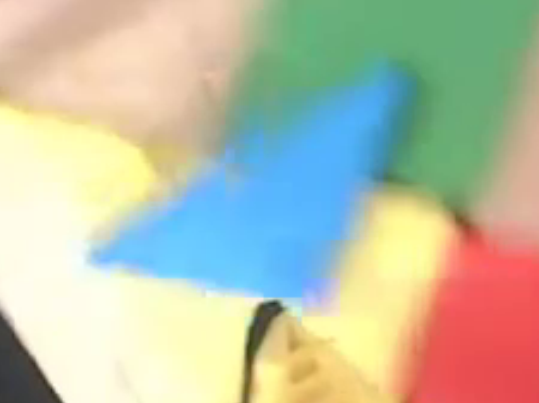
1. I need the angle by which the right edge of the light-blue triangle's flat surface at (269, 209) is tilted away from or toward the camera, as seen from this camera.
3° toward the camera
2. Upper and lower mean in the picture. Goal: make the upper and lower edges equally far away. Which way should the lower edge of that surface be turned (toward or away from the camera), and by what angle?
turn it 5° away from the camera
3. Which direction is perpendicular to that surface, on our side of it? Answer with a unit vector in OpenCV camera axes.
[-0.05, -0.09, -0.99]
